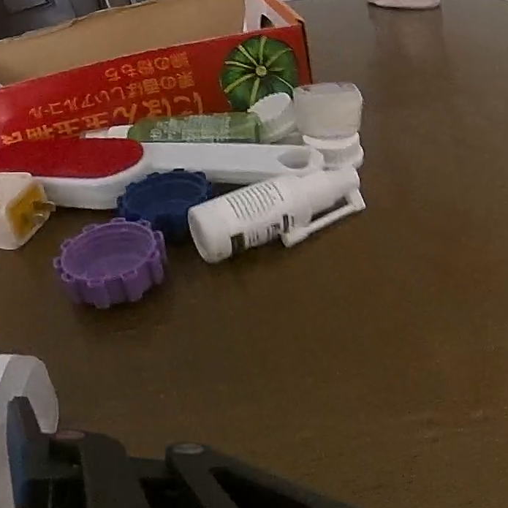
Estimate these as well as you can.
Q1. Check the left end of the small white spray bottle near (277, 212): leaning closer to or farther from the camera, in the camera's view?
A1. closer

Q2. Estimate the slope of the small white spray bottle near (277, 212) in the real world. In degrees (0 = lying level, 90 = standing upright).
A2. 7°

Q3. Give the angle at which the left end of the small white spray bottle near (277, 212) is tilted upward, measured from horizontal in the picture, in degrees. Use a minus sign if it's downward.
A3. -15

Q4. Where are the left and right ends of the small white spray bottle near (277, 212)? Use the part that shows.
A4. (191, 235) and (362, 190)

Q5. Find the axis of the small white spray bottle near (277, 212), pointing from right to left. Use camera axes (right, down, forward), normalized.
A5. (-0.88, 0.24, -0.41)

